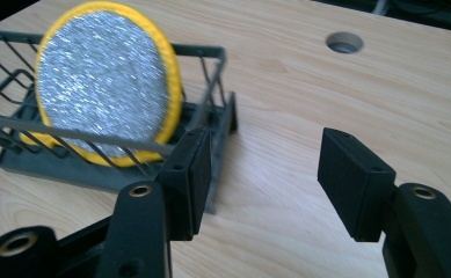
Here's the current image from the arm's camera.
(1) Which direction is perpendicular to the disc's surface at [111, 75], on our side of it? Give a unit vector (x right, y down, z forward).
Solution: x=-0.27, y=0.05, z=-0.96
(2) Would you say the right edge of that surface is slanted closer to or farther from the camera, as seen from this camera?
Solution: Closer.
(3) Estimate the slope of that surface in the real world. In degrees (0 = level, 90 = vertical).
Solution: 37 deg.
